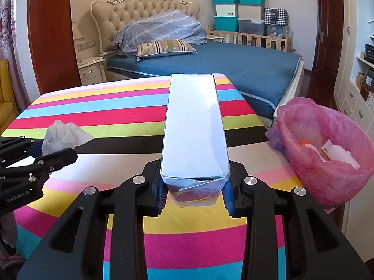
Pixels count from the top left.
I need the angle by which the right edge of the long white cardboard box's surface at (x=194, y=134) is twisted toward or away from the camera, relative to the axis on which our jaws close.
toward the camera by 2°
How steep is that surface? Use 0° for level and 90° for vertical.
16°
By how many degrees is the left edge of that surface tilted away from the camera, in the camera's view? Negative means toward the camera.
2
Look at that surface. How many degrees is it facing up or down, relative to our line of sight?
up by 35°
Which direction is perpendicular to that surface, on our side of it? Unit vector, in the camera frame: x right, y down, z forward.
x=-0.06, y=-0.54, z=-0.84
